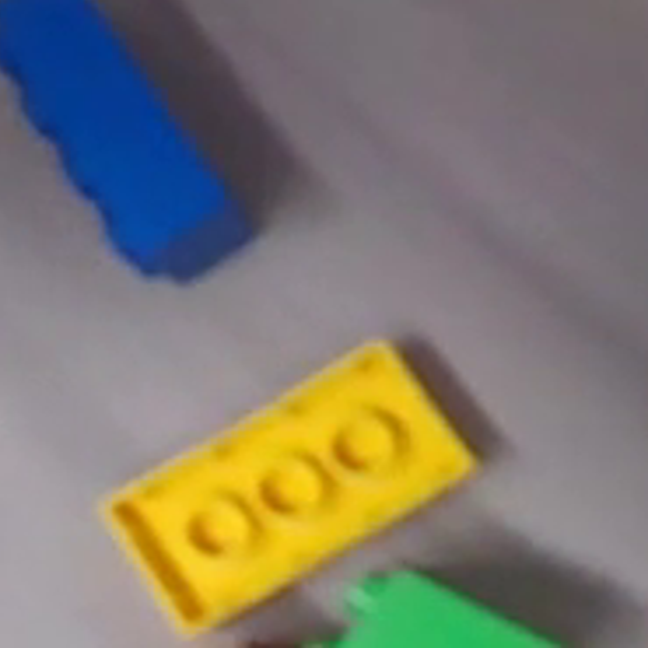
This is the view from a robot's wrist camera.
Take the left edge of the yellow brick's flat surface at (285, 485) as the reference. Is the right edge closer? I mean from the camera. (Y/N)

Y

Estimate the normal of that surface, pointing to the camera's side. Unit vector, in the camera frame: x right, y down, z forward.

(-0.17, -0.19, -0.97)

